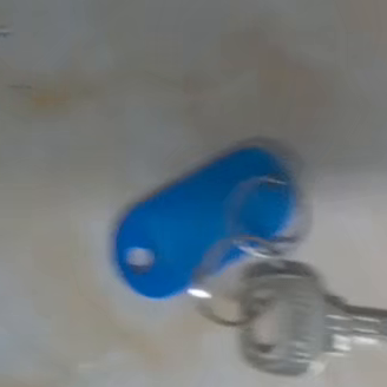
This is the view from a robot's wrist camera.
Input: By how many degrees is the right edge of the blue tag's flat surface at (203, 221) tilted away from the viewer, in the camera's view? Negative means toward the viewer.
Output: -23
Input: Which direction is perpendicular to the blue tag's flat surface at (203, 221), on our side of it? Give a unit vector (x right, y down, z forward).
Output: x=-0.40, y=0.03, z=-0.92
